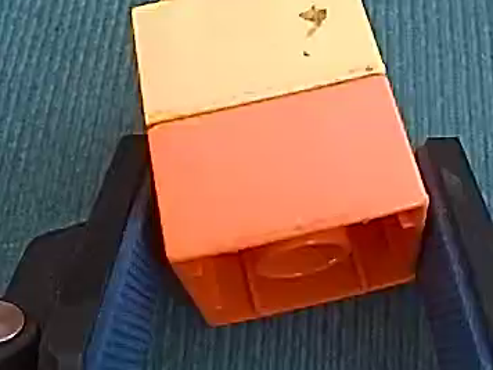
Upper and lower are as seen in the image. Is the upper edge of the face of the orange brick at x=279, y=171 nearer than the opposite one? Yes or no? No.
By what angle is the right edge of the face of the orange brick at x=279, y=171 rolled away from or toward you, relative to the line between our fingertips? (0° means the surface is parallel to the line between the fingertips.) 5° toward.
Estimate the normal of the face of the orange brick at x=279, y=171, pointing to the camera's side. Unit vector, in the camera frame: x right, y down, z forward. (-0.12, -0.37, -0.92)
